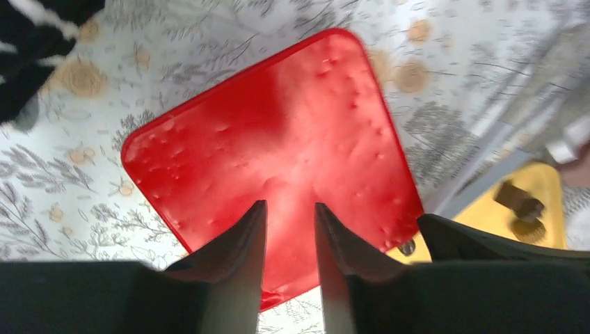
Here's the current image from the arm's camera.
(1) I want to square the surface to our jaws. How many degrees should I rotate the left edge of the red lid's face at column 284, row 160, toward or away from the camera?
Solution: turn it 8 degrees away from the camera
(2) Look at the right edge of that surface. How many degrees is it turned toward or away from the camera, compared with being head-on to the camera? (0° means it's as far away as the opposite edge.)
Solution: 6 degrees away
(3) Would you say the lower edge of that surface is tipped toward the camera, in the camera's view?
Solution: no
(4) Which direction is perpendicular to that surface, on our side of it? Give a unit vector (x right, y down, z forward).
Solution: (0.13, 0.30, -0.95)
